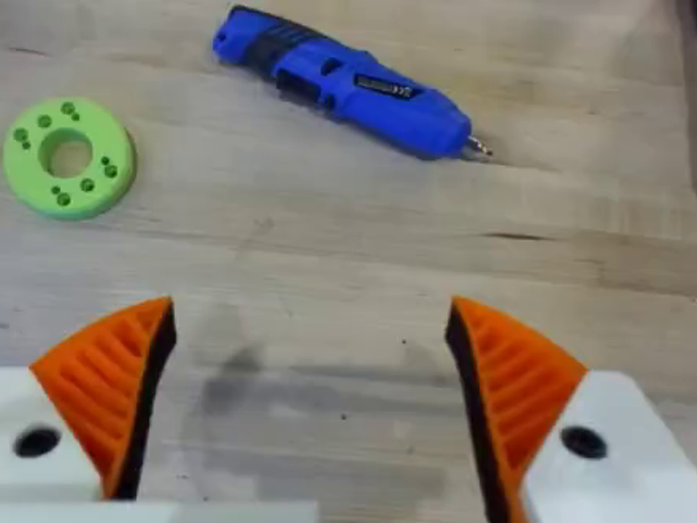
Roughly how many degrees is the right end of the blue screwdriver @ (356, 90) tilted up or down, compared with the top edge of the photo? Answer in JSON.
{"direction": "down", "degrees": 27}
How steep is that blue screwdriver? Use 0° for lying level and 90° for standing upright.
1 degree
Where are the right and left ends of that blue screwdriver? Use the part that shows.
(489, 158) and (219, 20)
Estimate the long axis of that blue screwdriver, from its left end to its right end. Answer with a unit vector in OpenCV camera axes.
(0.89, 0.46, 0.06)
